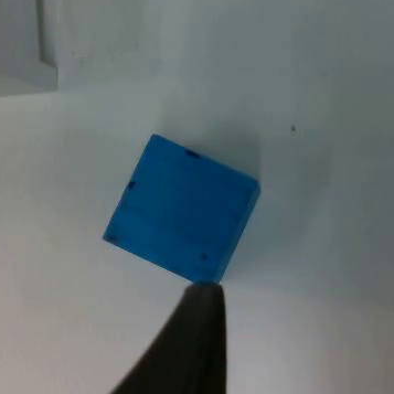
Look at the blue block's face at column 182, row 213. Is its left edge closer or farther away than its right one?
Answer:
farther away
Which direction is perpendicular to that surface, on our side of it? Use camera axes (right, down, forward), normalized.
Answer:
x=-0.13, y=-0.13, z=-0.98
